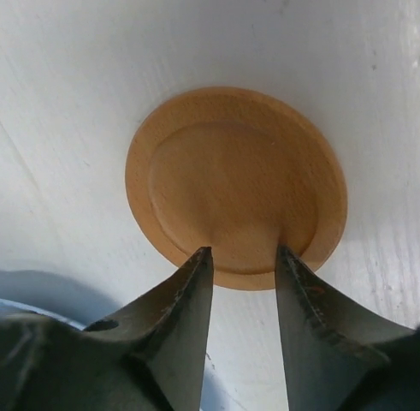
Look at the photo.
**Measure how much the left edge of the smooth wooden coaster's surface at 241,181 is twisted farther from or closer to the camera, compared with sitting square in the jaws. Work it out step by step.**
Normal (right, down, forward): x=-0.34, y=0.50, z=-0.80
Line between the fingertips: x=0.99, y=0.00, z=-0.10
Result: farther from the camera by 15 degrees

